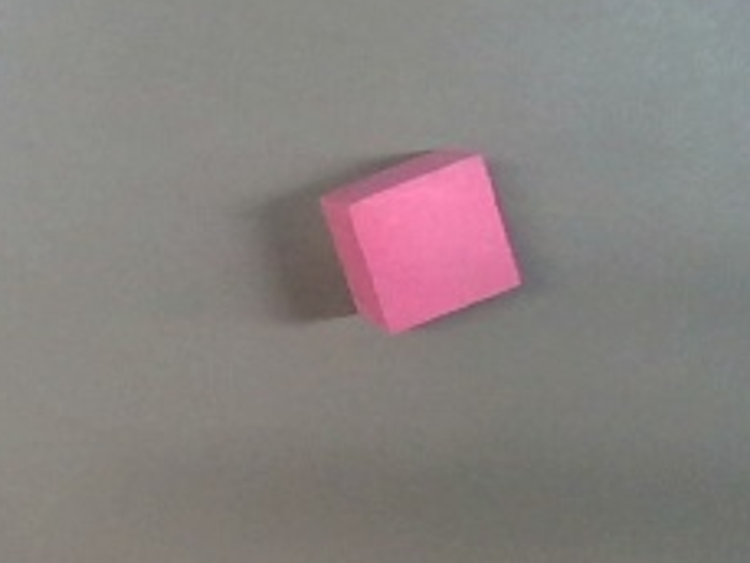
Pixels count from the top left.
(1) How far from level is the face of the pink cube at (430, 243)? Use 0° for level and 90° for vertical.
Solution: 0 deg
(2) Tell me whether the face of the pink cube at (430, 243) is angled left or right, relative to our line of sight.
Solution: Right
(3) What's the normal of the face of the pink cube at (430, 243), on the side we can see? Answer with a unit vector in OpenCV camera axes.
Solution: [0.22, 0.13, -0.97]
